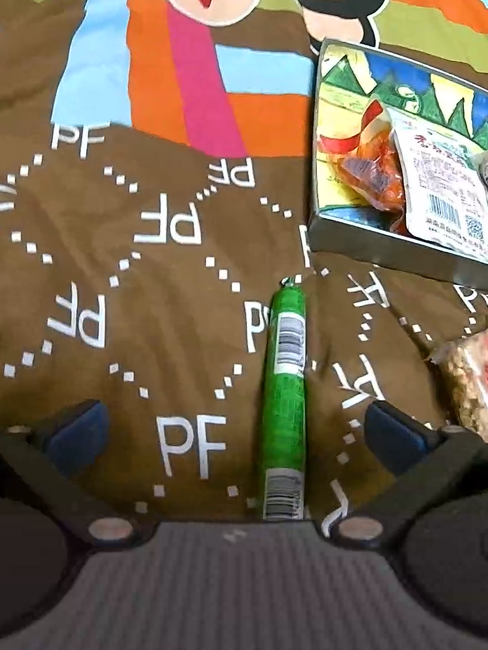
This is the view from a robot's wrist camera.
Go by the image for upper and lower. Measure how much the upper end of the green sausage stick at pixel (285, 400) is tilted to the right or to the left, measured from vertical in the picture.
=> 2 deg right
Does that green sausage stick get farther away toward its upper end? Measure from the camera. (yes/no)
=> Yes
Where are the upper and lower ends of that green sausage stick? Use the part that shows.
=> (287, 278) and (279, 521)
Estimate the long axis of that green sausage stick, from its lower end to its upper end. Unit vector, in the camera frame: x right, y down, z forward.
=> (0.08, -0.78, 0.63)
